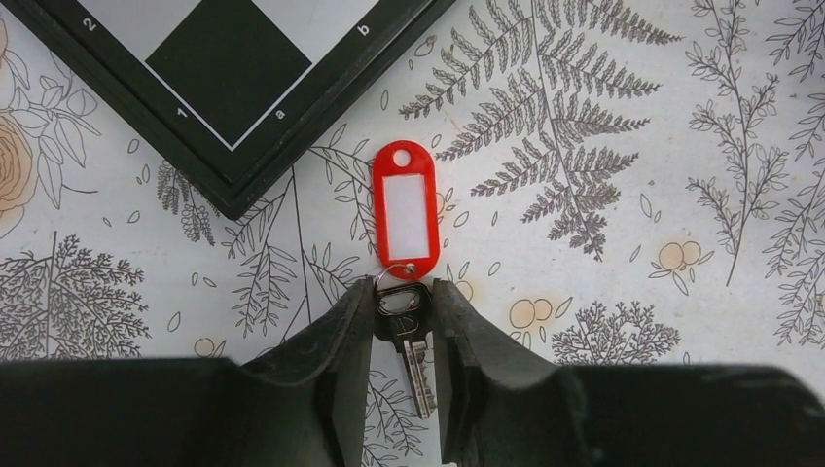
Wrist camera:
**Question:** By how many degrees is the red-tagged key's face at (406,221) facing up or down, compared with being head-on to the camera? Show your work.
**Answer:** Normal (right, down, forward): [0.04, 0.09, -1.00]
Result: 3 deg down

